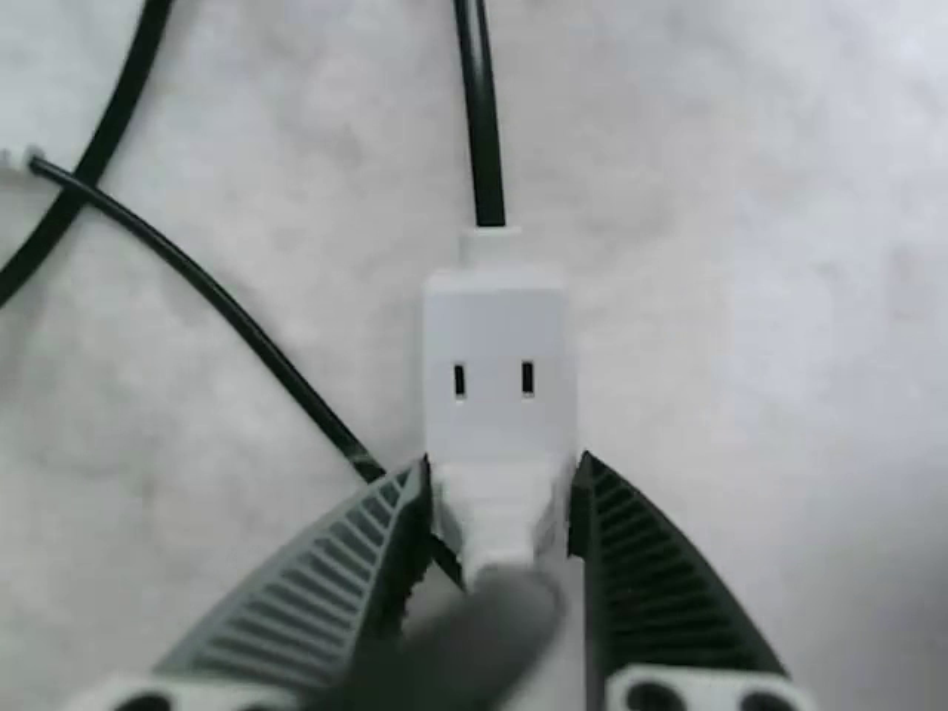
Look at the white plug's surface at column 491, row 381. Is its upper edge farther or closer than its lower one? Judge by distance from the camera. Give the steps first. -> Normal (right, down, forward): (-0.07, 0.14, -0.99)
Result: Closer.
